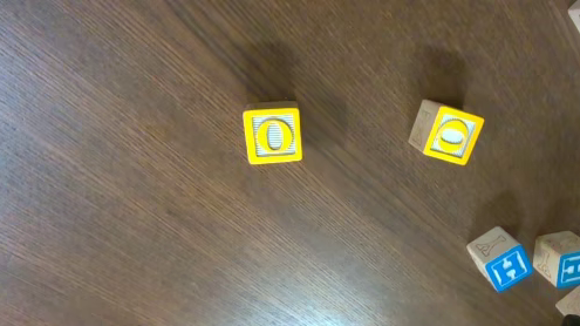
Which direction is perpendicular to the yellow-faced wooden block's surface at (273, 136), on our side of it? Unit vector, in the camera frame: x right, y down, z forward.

x=0.02, y=0.30, z=-0.96

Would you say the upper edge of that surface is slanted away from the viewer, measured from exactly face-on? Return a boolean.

False

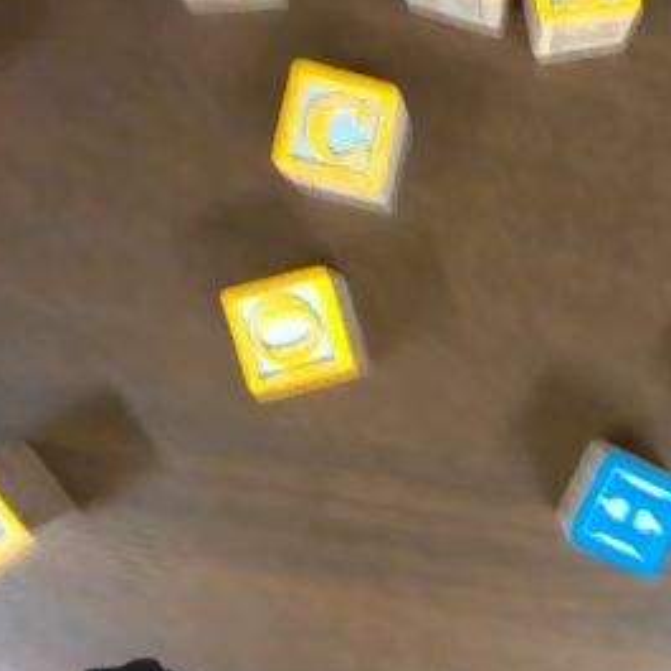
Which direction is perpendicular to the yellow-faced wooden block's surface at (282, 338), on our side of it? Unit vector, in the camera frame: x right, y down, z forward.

x=-0.17, y=-0.01, z=-0.99

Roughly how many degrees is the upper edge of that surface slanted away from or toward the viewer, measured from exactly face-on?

0°

